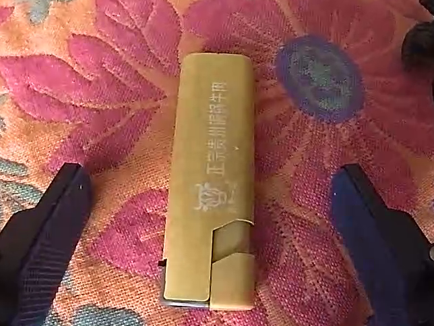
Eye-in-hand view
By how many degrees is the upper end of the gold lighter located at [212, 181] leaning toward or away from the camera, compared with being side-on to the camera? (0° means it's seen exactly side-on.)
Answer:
away from the camera by 22 degrees
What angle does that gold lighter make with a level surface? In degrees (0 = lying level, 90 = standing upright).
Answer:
0 degrees
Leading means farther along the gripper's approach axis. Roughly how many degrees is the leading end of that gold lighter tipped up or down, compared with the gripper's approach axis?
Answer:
up by 38 degrees
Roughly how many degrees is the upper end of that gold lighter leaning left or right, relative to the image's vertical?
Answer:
right by 4 degrees
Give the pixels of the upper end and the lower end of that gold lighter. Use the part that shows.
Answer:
[221, 53] and [202, 308]
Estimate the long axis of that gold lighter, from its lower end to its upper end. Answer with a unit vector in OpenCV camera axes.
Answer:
(0.06, -0.92, 0.39)
